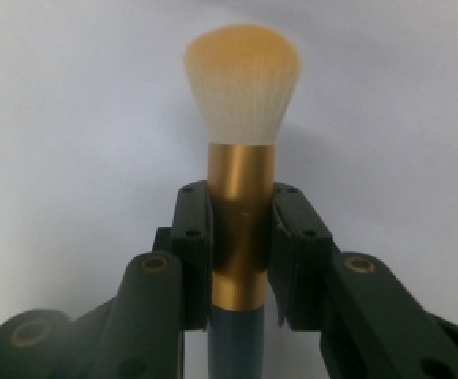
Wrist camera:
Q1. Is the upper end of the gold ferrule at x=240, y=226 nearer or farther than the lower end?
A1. nearer

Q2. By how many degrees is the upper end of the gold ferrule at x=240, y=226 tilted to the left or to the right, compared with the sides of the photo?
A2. 1 degree right

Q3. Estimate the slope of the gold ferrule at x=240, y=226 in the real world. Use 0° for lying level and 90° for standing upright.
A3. 16 degrees

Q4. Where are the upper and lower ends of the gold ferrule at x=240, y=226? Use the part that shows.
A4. x=241, y=145 and x=238, y=310

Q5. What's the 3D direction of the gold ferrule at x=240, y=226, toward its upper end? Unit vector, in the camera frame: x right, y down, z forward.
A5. x=0.01, y=-0.97, z=-0.24

